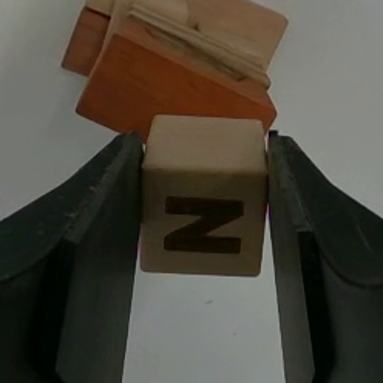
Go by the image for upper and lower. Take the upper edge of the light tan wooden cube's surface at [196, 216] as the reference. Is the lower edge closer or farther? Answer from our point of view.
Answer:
Farther.
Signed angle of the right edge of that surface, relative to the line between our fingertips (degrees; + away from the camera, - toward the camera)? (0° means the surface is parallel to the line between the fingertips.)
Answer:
-2
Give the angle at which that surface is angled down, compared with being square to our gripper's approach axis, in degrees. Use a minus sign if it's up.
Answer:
-29
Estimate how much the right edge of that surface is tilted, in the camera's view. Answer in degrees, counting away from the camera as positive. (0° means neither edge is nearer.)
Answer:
-5
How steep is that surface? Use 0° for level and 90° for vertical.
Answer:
9°.
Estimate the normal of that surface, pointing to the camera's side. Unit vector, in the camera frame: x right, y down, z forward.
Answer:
[-0.08, 0.54, -0.84]
